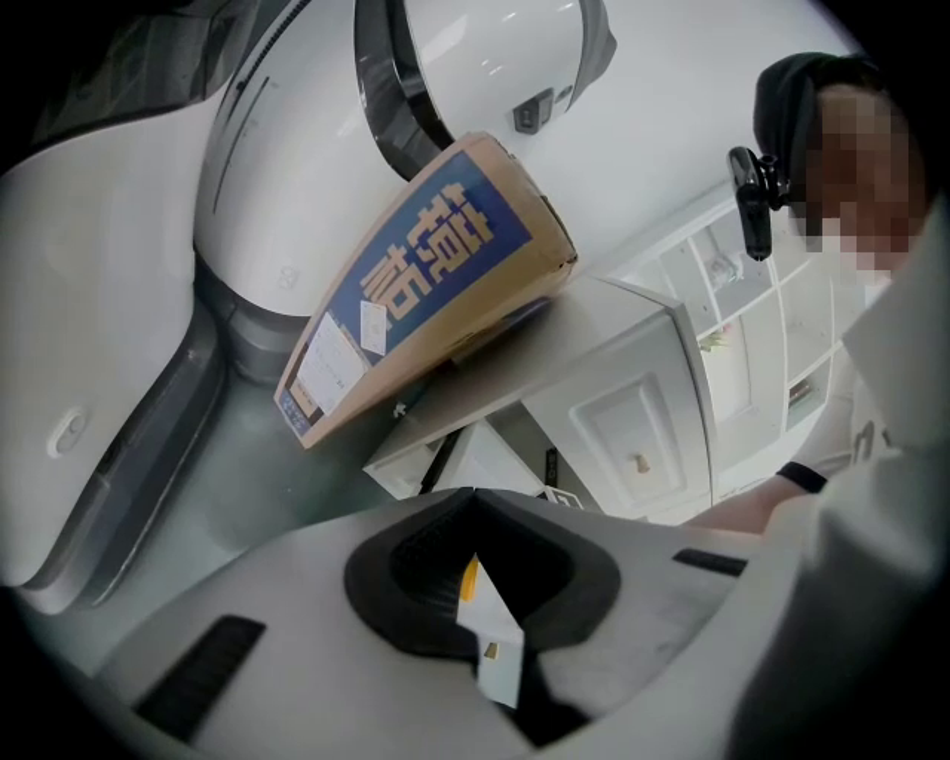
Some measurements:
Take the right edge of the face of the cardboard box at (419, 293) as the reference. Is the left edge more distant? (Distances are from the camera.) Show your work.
Normal (right, down, forward): x=-0.34, y=0.41, z=-0.85
Result: yes
